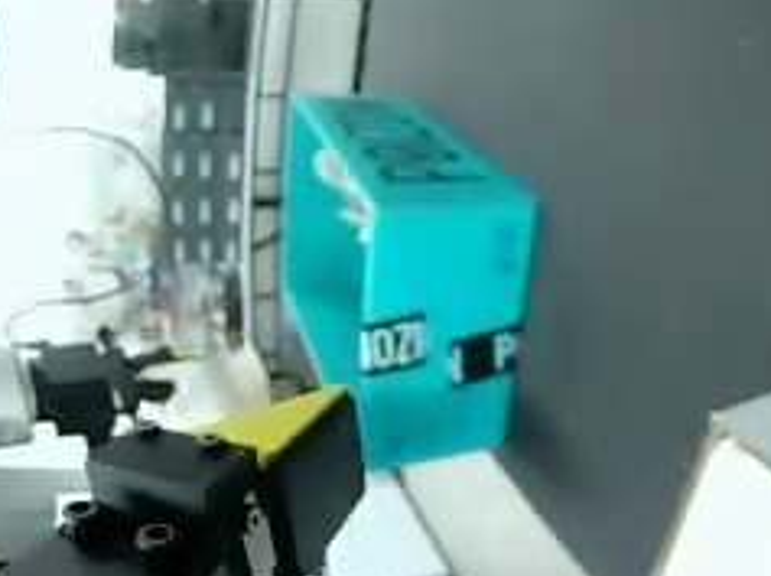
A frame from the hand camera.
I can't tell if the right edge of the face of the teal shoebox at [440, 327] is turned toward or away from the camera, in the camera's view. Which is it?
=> away from the camera
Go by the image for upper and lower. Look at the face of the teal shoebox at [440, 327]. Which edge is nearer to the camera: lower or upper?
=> the upper edge
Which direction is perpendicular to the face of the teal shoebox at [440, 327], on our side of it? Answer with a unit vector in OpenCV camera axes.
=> [0.32, 0.45, -0.84]
